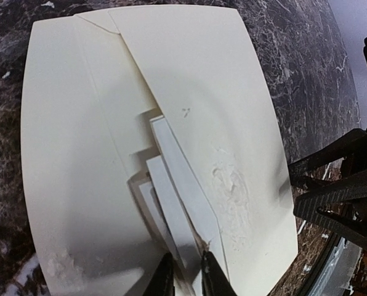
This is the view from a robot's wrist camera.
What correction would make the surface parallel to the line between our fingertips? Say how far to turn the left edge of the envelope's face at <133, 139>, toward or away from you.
Turn it away from me by 35 deg.
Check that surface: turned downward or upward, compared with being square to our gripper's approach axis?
Up.
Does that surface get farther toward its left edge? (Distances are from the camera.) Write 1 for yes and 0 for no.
0
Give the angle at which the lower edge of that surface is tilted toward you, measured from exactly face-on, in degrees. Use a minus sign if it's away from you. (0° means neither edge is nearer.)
4
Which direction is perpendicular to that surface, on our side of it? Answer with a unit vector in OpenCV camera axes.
[0.56, -0.04, -0.83]
